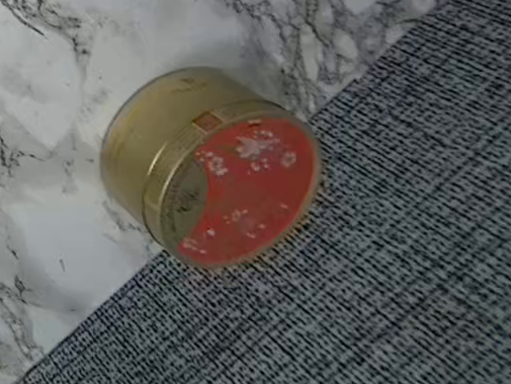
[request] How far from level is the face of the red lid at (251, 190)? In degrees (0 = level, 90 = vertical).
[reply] 0°
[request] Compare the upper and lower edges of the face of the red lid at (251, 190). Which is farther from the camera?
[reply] lower
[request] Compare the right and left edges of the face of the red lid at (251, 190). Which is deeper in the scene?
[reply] right
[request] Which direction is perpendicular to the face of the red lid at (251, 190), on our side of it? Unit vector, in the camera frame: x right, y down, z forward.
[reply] x=0.68, y=0.54, z=-0.49
